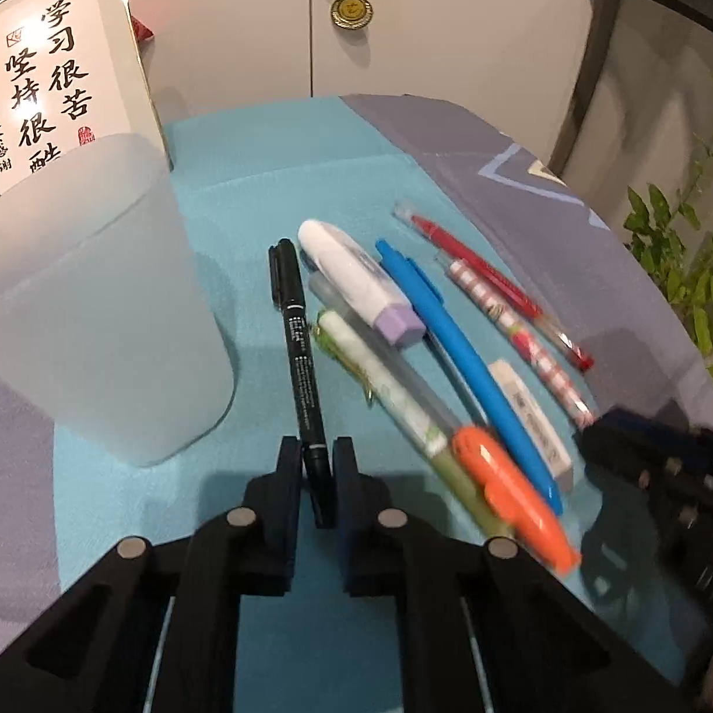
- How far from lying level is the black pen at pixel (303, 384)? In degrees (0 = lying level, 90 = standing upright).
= 3 degrees.
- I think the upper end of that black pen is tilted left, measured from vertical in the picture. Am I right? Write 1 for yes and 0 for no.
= 1
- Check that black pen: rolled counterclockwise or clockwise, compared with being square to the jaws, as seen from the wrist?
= Counterclockwise.
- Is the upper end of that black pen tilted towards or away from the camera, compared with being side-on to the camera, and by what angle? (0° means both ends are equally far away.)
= 30 degrees away.
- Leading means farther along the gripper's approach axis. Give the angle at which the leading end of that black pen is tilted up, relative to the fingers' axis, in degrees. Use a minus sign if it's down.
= 46
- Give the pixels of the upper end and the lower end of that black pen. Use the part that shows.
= (280, 239) and (329, 528)
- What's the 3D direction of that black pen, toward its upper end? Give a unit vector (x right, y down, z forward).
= x=-0.22, y=-0.86, z=0.46
